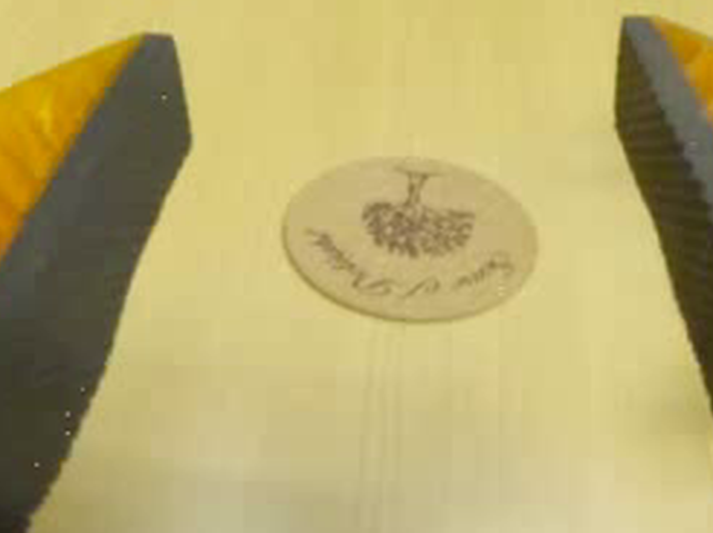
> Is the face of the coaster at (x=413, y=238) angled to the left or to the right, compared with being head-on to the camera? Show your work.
Normal (right, down, forward): x=0.15, y=-0.51, z=-0.85
Result: Right
